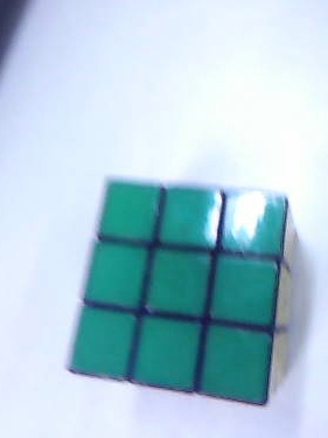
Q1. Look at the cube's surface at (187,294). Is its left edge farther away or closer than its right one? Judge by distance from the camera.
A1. Farther away

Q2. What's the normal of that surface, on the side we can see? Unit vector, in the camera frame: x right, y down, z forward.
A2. [-0.26, -0.20, -0.94]

